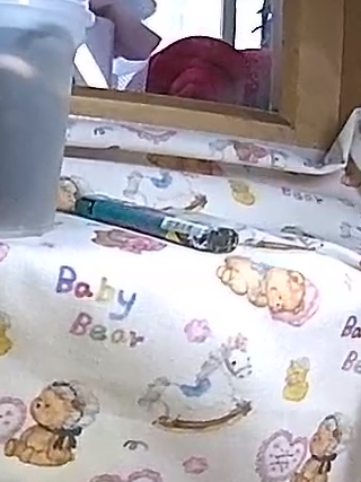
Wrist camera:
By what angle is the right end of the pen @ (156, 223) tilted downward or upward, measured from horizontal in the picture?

Downward by 15°.

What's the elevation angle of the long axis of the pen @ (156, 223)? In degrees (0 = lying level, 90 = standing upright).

2°.

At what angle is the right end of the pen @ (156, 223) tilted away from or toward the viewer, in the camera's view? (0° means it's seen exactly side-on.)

Toward the viewer by 36°.

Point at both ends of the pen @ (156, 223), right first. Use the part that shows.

(237, 246) and (74, 202)

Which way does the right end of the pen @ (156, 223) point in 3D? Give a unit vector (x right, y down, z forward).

[0.81, 0.22, -0.55]

